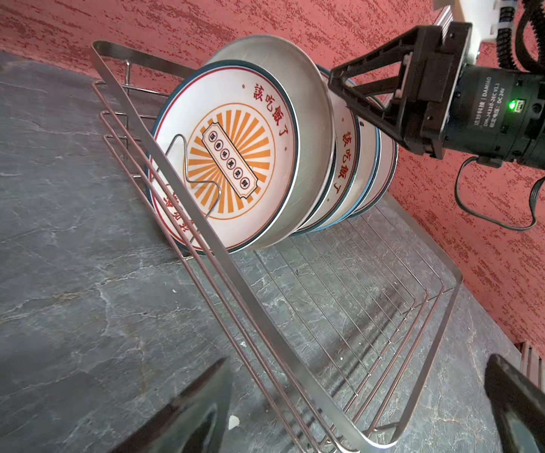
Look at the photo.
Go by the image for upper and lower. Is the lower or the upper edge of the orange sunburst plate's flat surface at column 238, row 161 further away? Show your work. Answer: Normal (right, down, forward): x=-0.55, y=-0.07, z=-0.83
Result: Upper.
